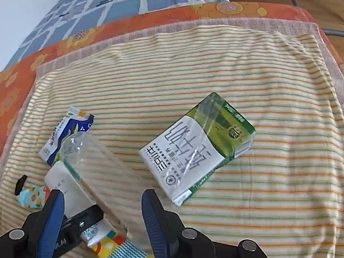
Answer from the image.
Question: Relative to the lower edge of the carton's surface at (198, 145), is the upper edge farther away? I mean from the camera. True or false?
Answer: true

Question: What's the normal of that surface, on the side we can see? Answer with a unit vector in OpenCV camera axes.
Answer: (-0.24, -0.47, -0.85)

